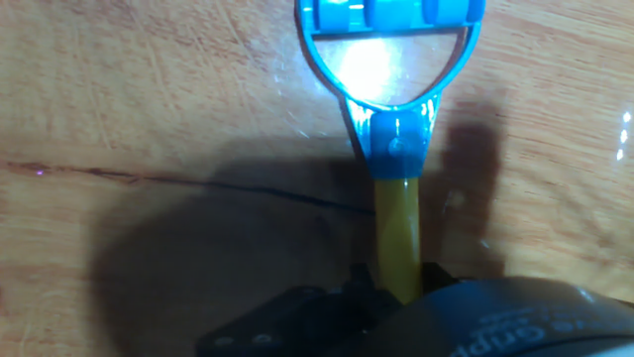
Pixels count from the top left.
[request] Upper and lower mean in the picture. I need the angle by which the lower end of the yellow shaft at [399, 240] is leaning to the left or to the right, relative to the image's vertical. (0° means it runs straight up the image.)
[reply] to the right by 6°
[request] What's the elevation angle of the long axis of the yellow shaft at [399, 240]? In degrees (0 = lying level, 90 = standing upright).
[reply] 10°
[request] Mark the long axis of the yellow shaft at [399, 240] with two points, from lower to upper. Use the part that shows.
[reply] [406, 302] and [393, 180]
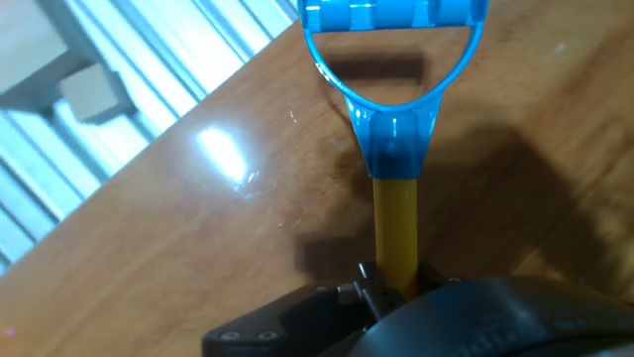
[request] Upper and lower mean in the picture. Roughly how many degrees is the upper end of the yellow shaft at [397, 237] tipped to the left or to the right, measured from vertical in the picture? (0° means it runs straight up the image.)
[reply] to the left by 3°
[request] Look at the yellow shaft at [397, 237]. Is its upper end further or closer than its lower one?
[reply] closer
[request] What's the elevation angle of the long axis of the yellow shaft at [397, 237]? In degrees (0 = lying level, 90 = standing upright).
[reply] 4°
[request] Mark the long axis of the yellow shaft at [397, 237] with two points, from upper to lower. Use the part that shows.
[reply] [394, 178] and [401, 299]
